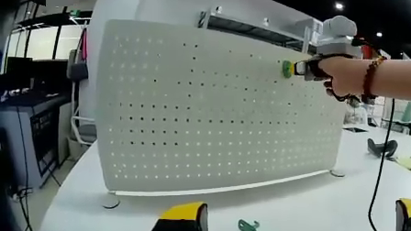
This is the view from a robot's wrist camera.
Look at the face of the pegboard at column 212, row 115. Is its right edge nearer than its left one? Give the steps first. Normal (right, down, forward): x=0.19, y=0.19, z=-0.96
Result: no
